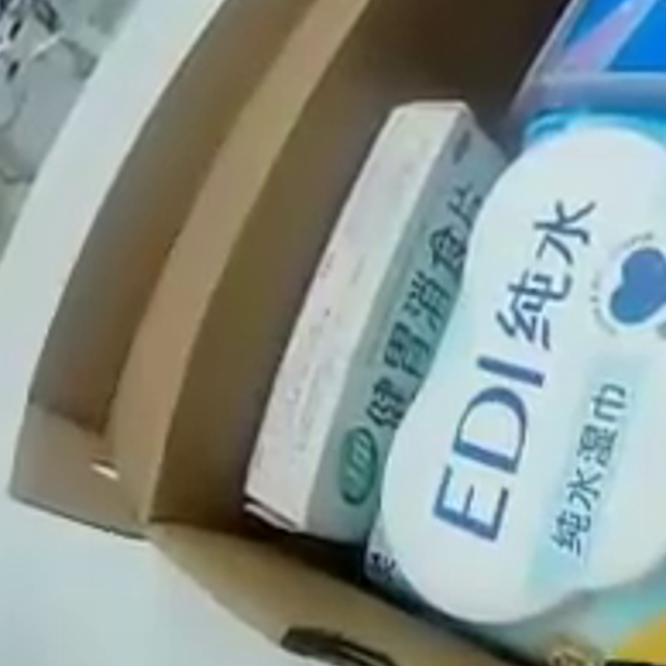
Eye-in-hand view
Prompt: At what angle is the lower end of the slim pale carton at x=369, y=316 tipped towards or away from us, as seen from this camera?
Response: towards us by 9 degrees

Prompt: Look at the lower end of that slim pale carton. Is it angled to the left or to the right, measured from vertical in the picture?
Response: to the left

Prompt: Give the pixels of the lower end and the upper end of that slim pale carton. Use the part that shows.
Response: x=301, y=535 and x=463, y=105

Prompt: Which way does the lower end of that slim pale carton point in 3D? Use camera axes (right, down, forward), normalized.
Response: [-0.38, 0.92, -0.11]

